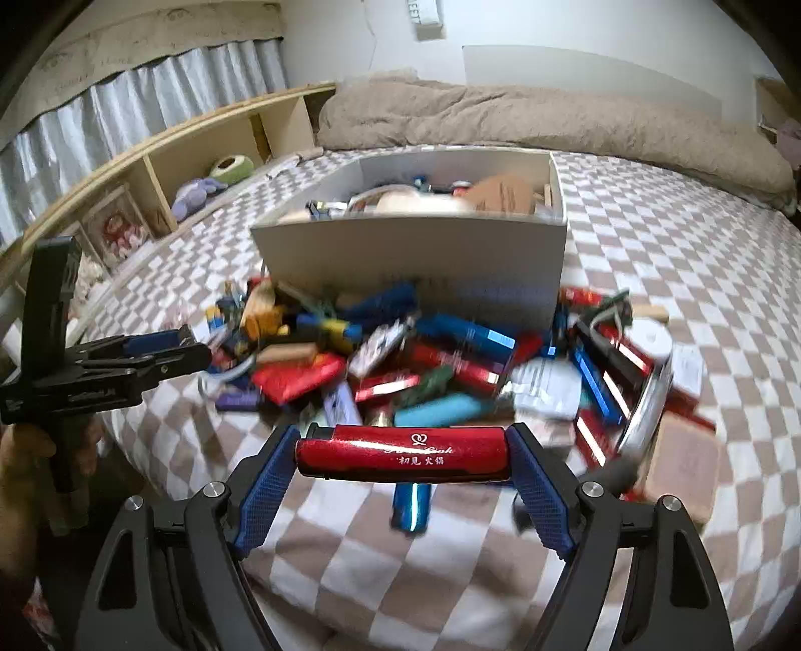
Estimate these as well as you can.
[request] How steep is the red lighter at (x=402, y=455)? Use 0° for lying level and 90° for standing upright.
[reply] 11°
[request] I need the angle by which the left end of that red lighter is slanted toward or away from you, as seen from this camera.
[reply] 0°
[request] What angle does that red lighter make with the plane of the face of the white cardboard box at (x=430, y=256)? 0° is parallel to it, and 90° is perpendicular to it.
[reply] 21°
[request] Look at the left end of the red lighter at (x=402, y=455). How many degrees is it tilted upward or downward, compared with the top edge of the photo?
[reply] 0°
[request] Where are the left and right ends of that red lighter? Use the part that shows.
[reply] (x=295, y=450) and (x=508, y=451)
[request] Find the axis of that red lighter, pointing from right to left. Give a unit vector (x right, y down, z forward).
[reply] [-1.00, 0.00, 0.01]
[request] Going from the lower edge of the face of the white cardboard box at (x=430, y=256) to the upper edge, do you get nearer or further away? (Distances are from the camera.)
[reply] nearer
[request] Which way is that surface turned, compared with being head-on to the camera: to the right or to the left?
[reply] left
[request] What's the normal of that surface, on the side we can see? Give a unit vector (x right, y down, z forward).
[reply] [-0.36, 0.64, -0.67]
